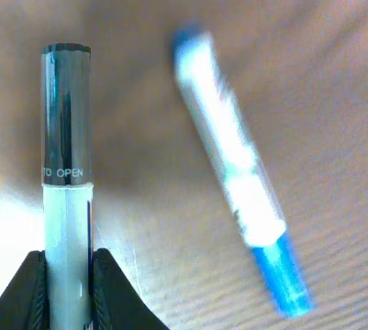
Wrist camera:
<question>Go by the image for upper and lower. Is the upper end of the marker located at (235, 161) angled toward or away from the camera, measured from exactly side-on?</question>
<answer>Toward the camera.</answer>
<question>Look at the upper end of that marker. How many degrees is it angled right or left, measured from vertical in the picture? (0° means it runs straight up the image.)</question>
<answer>23° left.</answer>
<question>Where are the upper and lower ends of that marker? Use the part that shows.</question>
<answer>(179, 31) and (301, 316)</answer>
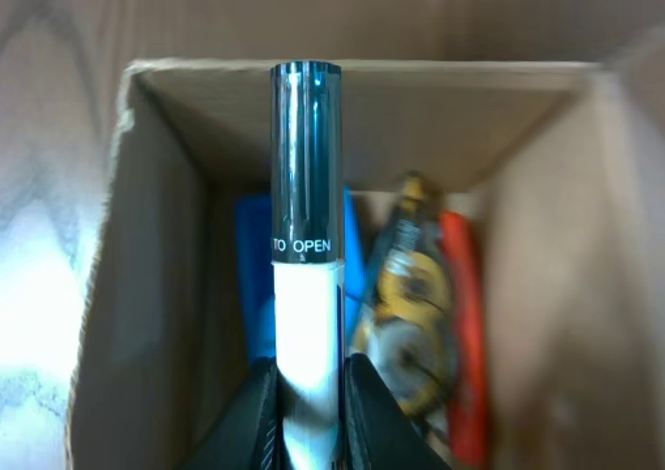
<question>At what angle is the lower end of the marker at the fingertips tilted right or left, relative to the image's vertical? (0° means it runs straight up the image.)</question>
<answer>0°.</answer>
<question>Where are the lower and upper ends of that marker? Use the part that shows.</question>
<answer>(307, 469) and (310, 61)</answer>
